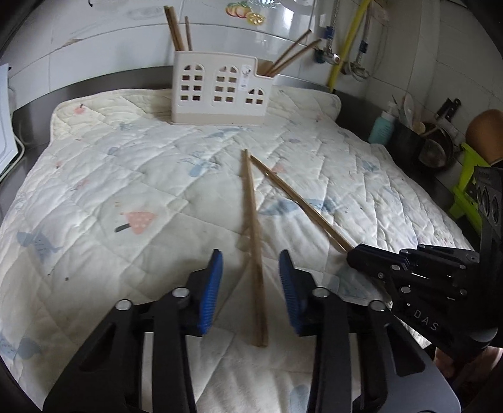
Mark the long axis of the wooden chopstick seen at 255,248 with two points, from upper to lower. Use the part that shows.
247,149 and 263,346

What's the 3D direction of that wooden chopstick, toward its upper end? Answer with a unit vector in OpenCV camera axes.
[-0.06, -0.69, 0.73]

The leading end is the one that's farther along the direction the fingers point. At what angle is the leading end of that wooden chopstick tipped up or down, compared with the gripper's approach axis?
up by 28°

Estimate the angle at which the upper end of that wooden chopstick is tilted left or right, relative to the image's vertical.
left by 5°

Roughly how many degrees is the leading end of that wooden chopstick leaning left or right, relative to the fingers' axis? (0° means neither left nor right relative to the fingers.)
left by 3°

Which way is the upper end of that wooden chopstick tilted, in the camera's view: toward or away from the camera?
away

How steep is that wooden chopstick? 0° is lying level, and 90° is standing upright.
1°

